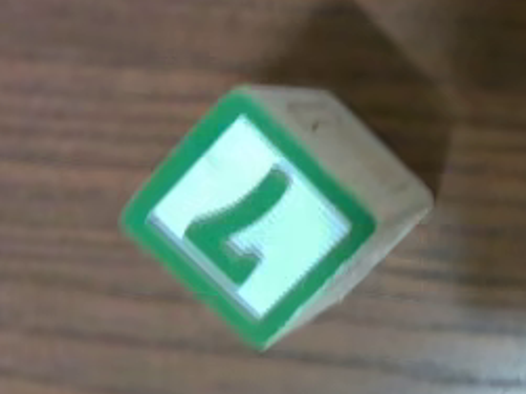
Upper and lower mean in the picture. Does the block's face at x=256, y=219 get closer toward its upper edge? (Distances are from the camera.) Yes.
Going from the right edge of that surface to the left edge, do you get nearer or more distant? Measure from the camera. More distant.
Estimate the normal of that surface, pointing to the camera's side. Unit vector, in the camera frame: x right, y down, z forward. x=-0.46, y=0.13, z=-0.88
